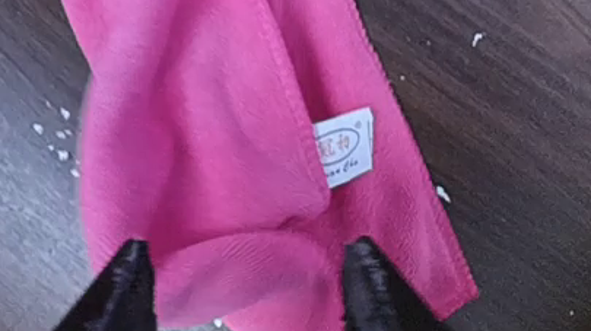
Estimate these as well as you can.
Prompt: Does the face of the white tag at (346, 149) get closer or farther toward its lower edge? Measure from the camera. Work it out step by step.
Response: Normal (right, down, forward): (0.37, 0.29, -0.88)
Result: Farther.

